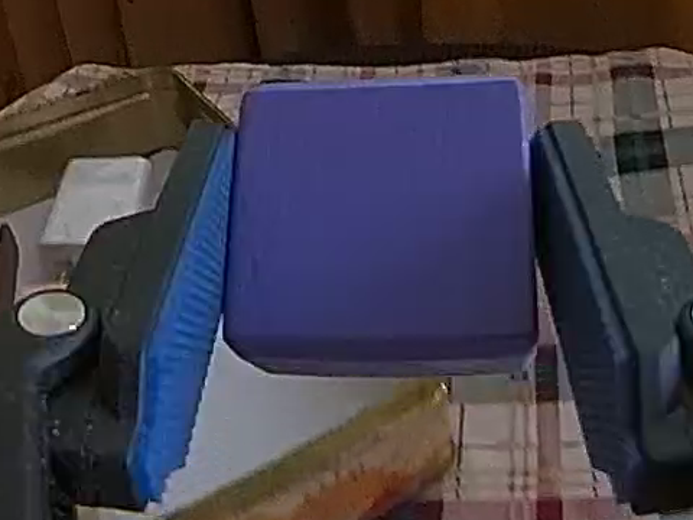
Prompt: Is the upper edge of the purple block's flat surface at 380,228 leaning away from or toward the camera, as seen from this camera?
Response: away

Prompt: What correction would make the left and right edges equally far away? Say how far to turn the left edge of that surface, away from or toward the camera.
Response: turn it toward the camera by 5°

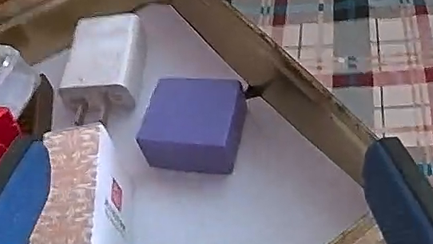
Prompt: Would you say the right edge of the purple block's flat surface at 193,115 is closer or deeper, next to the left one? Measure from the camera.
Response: closer

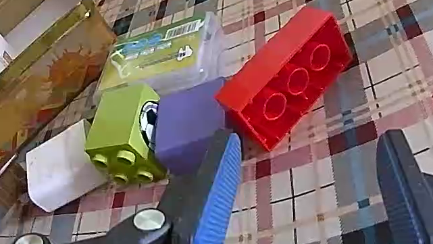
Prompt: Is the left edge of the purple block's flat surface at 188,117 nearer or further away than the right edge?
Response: further away

